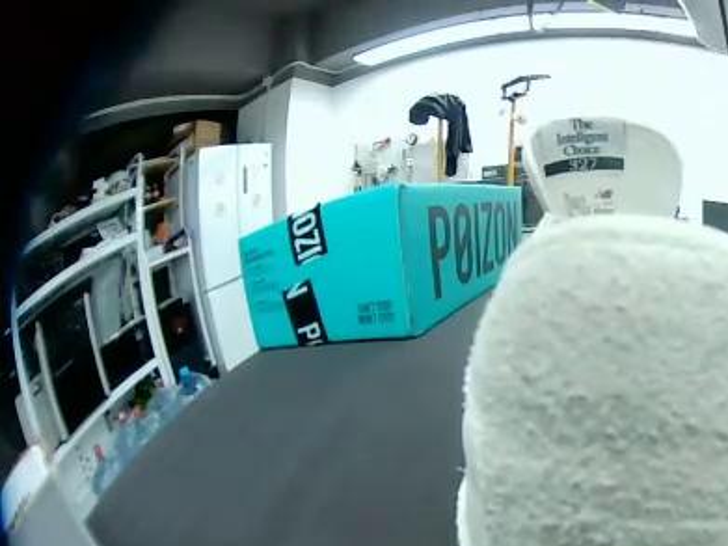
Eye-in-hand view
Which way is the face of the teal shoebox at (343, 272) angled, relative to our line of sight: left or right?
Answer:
Left
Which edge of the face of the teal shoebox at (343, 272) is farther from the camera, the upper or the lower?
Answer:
The lower edge
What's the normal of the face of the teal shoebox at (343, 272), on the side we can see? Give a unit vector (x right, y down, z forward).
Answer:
(-0.58, 0.21, -0.79)
